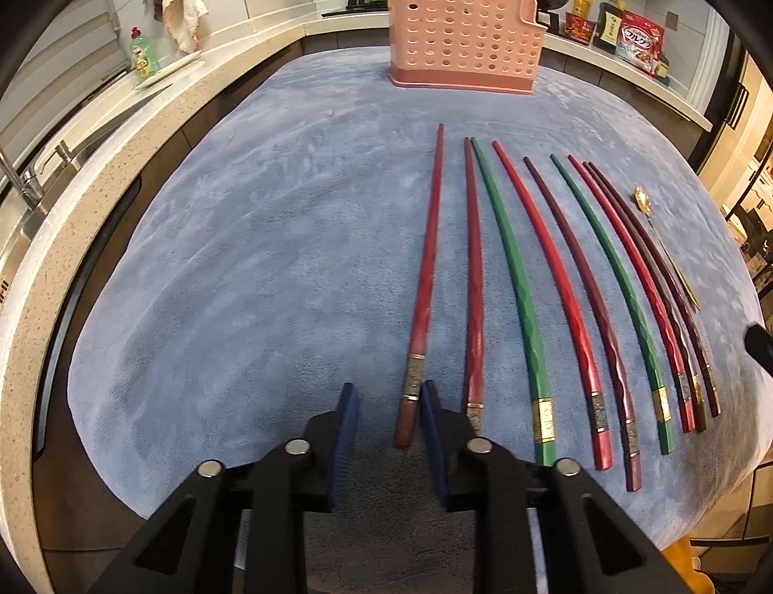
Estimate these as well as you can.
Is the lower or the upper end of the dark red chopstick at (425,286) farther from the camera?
upper
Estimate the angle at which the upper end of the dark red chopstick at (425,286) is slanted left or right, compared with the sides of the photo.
7 degrees right
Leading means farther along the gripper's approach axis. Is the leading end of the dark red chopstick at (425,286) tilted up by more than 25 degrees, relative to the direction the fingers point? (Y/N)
Y
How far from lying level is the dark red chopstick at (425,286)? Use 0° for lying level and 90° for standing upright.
1 degree
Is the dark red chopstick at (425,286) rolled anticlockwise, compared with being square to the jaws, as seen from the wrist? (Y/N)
N
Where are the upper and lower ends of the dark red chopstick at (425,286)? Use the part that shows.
(441,124) and (401,448)
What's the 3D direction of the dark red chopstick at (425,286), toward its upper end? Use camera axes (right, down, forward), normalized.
(0.17, -0.87, 0.46)
